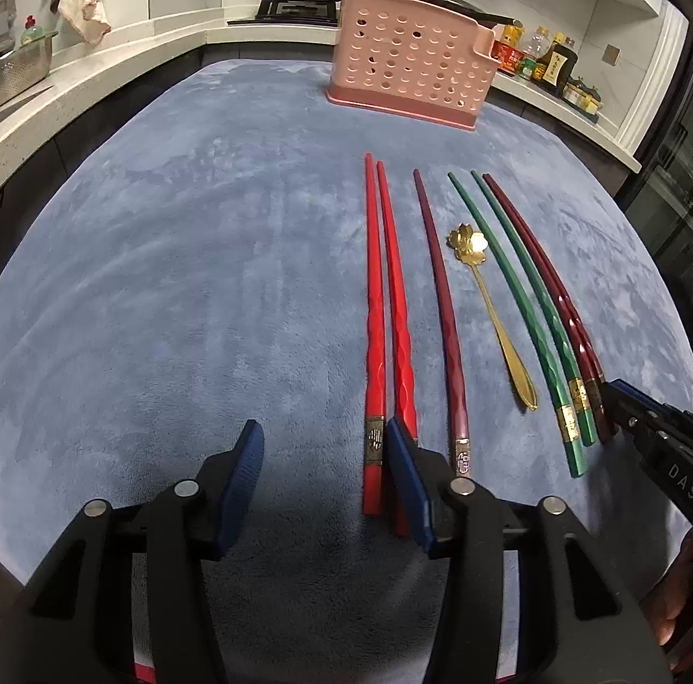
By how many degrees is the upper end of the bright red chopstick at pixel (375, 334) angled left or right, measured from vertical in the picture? 0 degrees
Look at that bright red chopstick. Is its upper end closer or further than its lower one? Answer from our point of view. further
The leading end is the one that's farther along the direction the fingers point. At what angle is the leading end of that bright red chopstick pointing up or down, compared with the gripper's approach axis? 46 degrees up
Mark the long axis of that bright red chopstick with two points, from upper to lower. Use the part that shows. (368, 153) and (370, 515)
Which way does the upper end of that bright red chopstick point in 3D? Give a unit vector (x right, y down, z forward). x=0.04, y=-0.87, z=0.49
